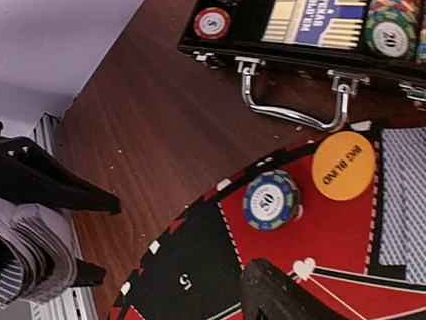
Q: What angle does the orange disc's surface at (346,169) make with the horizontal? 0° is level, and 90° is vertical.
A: 3 degrees
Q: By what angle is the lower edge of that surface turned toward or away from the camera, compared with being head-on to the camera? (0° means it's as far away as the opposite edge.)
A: toward by 12 degrees
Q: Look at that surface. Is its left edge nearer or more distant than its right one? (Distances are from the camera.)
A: more distant
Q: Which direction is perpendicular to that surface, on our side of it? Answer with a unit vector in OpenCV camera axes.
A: (-0.59, -0.24, -0.77)
